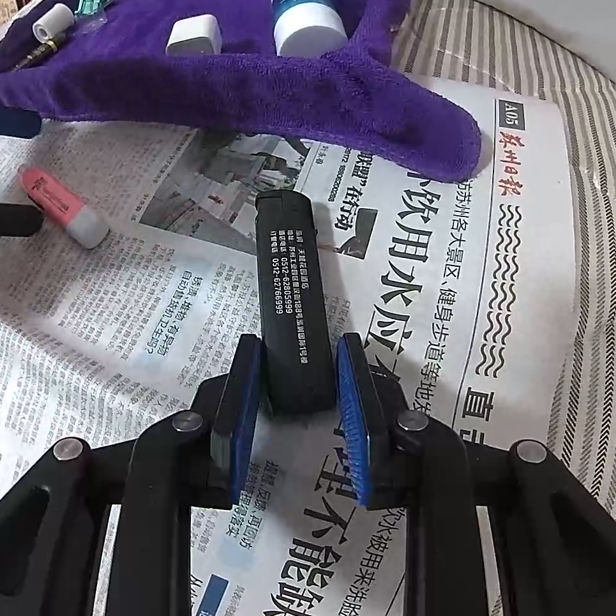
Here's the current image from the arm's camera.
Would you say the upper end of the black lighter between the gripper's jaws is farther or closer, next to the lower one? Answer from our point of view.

Farther

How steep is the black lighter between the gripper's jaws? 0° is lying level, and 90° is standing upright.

2°

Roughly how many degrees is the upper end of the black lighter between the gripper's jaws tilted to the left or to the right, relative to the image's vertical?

7° to the left

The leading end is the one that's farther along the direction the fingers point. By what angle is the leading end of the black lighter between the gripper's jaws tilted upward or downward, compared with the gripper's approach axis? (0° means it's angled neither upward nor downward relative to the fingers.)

43° upward

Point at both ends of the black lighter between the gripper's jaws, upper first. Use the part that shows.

column 279, row 189 and column 307, row 415

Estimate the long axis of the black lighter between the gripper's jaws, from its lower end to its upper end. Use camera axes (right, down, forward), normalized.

[-0.13, -0.91, 0.38]

